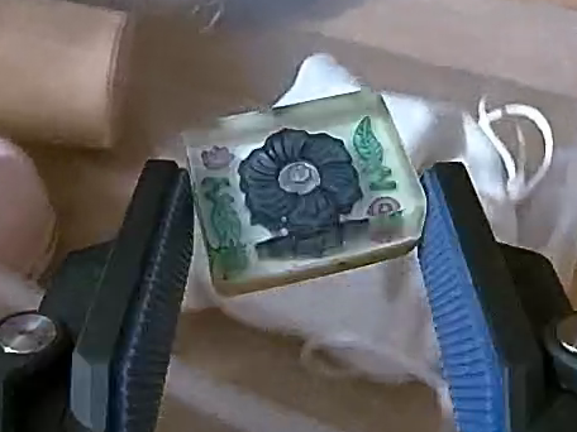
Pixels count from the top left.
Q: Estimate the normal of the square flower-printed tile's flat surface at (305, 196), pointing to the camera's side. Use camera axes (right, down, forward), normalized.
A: [-0.03, -0.33, -0.94]
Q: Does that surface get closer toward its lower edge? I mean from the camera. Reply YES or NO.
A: YES
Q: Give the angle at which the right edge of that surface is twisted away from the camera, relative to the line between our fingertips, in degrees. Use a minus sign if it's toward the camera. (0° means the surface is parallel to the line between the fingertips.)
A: -1
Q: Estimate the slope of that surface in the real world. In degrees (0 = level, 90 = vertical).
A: 21°.
